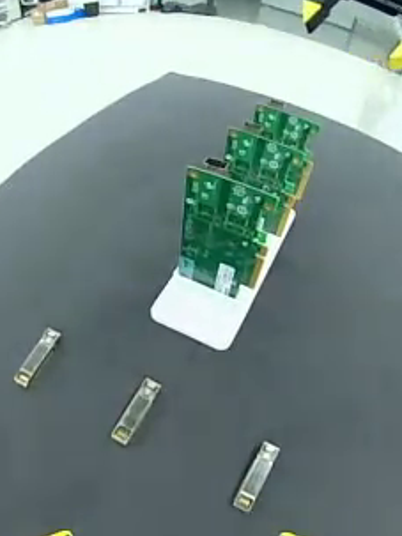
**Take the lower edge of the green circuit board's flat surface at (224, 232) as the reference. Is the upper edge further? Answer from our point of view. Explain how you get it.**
Normal (right, down, forward): x=-0.40, y=0.65, z=-0.65
Result: No.

